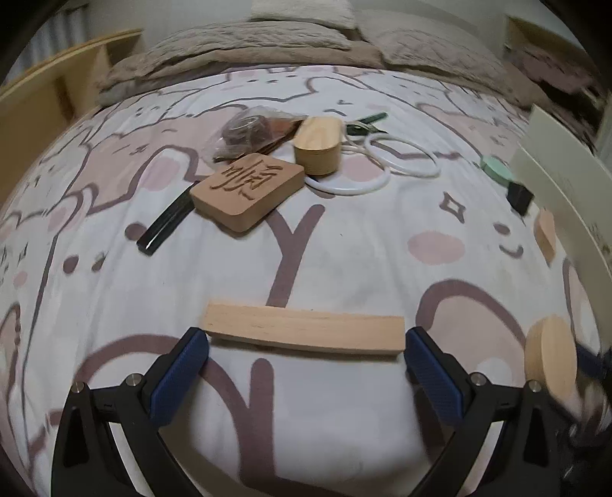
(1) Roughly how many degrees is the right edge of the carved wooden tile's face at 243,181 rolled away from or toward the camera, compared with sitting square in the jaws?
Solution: 2 degrees toward the camera
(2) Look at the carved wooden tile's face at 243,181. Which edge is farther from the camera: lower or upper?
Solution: the upper edge
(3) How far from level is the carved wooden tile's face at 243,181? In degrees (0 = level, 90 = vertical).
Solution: 5 degrees
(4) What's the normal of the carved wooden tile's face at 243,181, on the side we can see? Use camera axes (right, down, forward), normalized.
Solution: x=-0.02, y=-0.67, z=-0.75
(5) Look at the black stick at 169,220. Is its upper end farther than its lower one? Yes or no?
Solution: yes
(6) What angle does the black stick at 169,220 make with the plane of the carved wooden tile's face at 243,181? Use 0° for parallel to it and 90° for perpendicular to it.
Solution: 4 degrees
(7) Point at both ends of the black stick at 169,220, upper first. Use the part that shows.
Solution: 199,188 and 142,253
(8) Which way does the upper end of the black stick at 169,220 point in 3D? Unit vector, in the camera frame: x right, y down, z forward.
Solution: x=0.39, y=-0.73, z=0.56
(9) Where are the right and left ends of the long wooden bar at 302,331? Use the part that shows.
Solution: 404,338 and 200,316
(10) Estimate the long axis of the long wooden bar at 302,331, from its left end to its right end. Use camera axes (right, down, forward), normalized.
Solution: x=0.99, y=0.08, z=-0.10
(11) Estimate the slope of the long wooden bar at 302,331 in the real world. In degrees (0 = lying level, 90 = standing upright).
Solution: 2 degrees
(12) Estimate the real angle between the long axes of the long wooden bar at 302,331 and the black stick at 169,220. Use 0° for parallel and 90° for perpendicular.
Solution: 74 degrees
